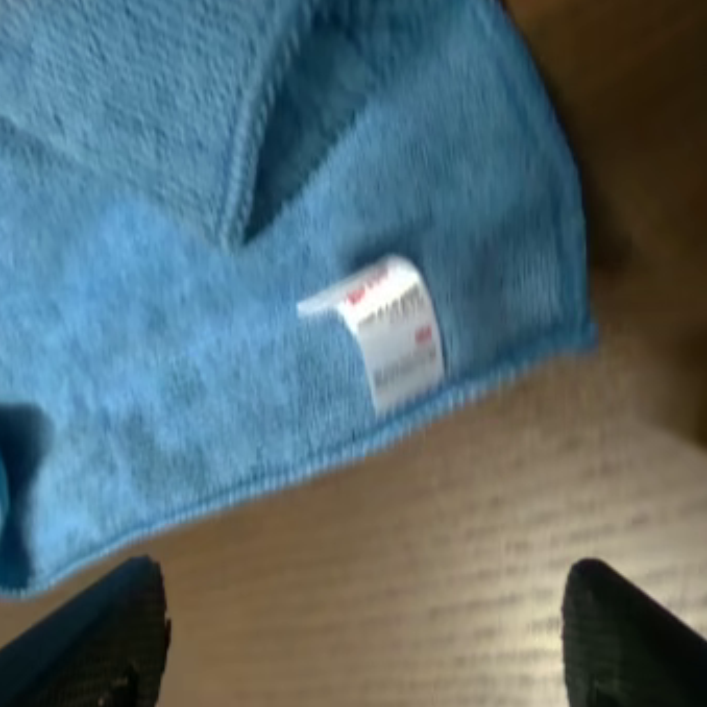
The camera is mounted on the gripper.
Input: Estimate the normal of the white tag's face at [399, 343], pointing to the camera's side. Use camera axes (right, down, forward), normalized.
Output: x=-0.53, y=0.15, z=-0.83
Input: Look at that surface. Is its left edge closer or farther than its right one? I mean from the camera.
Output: farther
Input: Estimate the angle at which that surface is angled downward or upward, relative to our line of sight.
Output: down by 9°
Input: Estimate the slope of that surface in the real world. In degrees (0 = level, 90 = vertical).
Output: 3°
